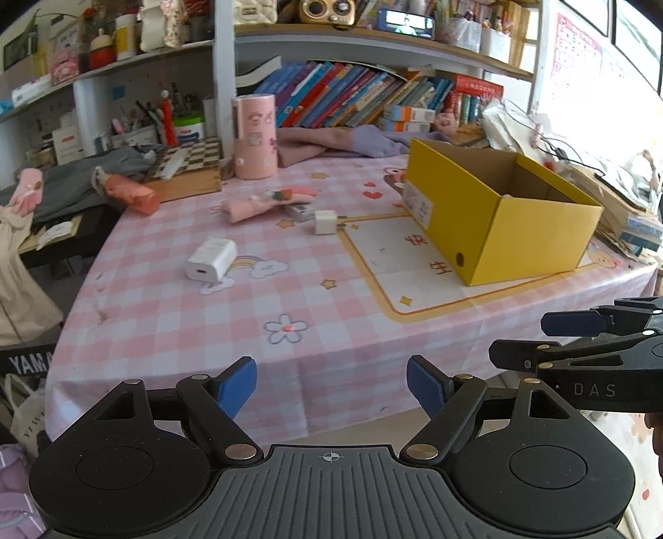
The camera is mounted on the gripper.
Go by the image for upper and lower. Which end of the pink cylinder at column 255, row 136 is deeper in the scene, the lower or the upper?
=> The lower end.
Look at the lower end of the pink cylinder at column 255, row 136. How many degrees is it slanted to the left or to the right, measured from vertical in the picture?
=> To the right by 3 deg.
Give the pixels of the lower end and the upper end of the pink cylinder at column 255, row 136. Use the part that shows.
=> column 258, row 179 and column 253, row 94
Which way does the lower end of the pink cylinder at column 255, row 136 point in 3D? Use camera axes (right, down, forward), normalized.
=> x=-0.04, y=0.79, z=0.61
